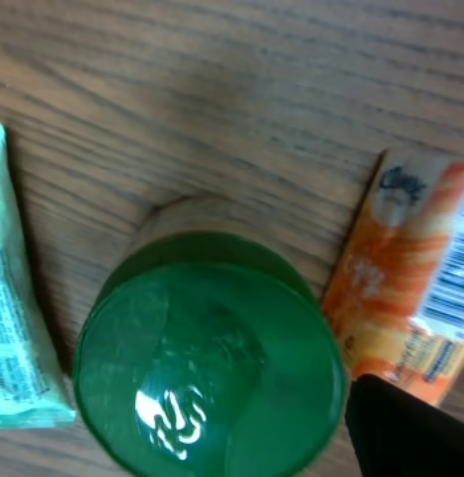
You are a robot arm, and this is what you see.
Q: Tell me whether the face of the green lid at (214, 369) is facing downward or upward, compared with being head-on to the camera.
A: Down
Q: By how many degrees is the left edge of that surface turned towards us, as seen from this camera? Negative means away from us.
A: 1
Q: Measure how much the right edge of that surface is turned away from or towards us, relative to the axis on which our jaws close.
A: 7 degrees towards
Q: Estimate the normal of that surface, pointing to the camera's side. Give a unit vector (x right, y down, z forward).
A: x=0.06, y=0.21, z=-0.98
